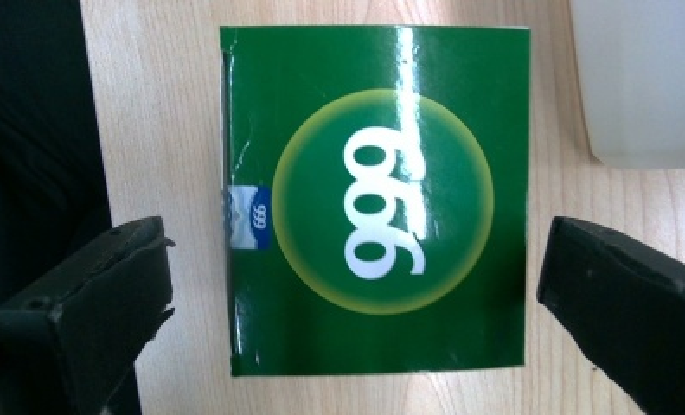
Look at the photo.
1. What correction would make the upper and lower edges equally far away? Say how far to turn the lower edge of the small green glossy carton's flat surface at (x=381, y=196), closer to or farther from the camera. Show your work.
Normal (right, down, forward): [0.09, 0.07, -0.99]
Result: Turn it 3 degrees closer to the camera
